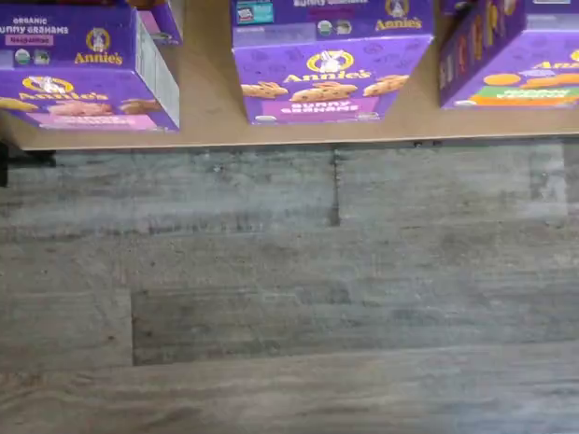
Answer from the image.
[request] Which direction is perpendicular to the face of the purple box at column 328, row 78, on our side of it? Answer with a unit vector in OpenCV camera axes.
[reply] x=0.06, y=0.99, z=-0.12
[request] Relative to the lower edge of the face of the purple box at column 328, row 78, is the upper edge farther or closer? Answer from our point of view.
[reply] closer
